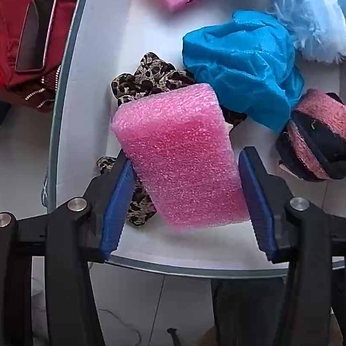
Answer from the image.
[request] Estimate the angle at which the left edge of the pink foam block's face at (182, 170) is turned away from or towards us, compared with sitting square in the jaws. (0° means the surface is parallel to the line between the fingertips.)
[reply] 0 degrees
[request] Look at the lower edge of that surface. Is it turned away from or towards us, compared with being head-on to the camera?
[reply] Away
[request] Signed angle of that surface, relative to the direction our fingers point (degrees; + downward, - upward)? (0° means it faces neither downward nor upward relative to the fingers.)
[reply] 3
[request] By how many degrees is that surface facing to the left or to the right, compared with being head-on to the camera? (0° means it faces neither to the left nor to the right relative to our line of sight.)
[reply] 1 degree left
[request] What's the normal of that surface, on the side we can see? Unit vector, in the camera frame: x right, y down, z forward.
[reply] x=-0.04, y=0.60, z=-0.80
